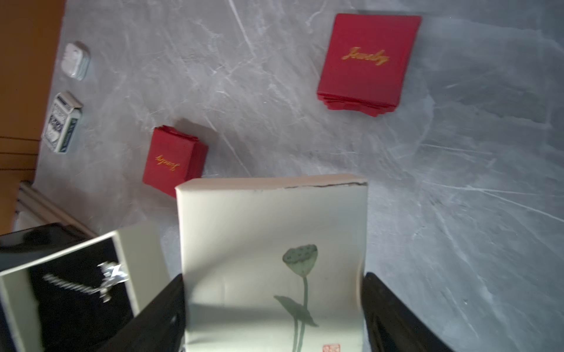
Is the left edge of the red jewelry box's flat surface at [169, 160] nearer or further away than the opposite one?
Further away

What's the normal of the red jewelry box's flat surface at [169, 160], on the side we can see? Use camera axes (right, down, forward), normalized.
x=-0.29, y=0.02, z=-0.96

